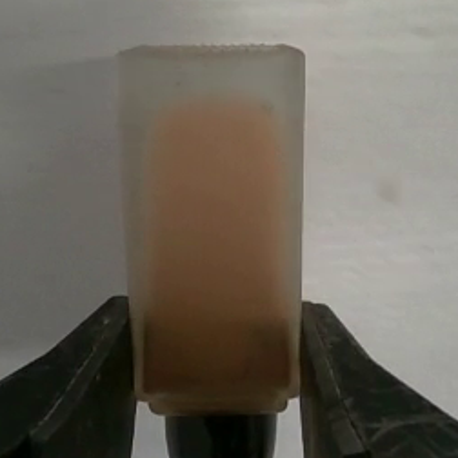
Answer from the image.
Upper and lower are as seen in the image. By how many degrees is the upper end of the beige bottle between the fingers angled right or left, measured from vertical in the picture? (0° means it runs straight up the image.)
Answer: 3 degrees left
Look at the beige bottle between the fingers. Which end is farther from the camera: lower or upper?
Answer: lower
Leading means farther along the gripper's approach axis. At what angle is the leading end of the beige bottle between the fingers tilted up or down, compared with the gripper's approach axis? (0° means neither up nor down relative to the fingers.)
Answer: 49 degrees up
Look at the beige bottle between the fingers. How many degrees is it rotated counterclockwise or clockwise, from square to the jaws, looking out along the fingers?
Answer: 3 degrees counterclockwise
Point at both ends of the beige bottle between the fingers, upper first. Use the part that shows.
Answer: (205, 46) and (222, 414)
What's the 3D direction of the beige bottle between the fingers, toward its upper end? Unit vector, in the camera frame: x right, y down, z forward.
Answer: (-0.04, -0.99, -0.16)
